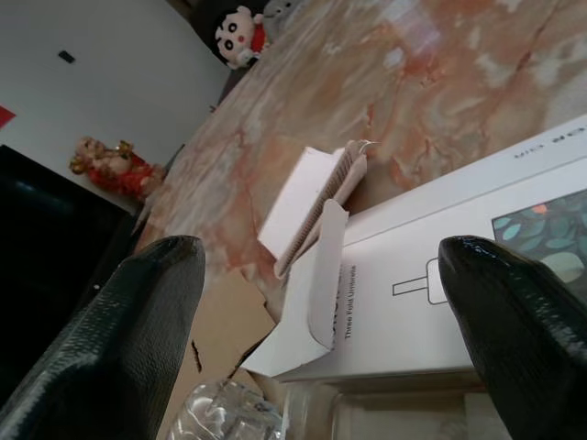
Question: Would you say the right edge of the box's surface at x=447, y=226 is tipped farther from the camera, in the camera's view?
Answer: nope

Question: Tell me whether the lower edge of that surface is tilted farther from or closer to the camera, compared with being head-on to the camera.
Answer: closer to the camera

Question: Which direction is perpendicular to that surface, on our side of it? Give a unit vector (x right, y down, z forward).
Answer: [-0.67, -0.61, -0.43]

